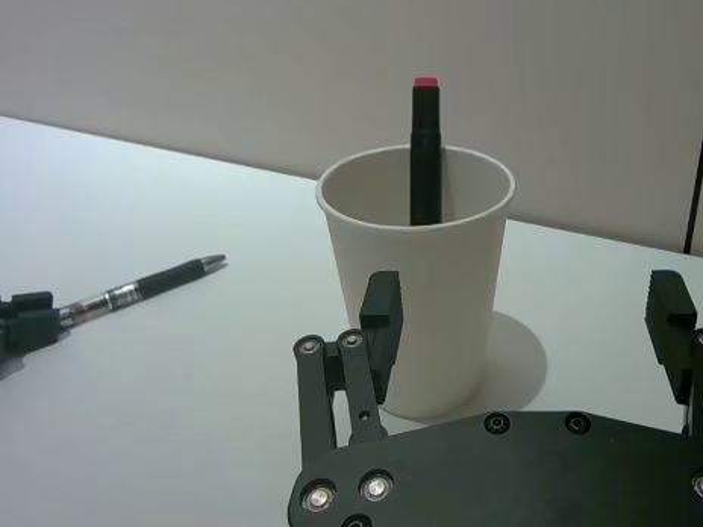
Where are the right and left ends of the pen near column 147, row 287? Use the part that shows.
column 225, row 258 and column 58, row 320
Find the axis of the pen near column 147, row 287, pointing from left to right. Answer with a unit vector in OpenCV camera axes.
(0.79, -0.35, 0.51)
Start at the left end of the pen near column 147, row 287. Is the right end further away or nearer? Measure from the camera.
further away
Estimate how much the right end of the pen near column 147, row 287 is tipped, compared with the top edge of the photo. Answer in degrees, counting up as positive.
21
